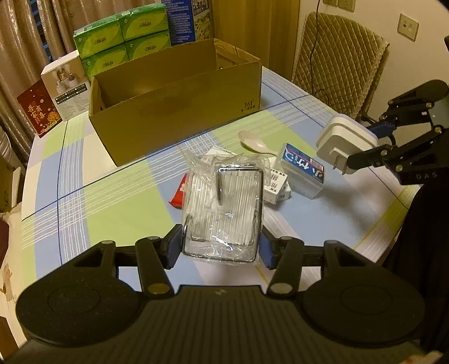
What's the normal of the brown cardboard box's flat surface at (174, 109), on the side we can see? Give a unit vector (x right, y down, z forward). x=0.47, y=0.72, z=-0.50
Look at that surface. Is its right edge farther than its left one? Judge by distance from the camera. yes
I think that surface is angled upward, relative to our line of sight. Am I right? no
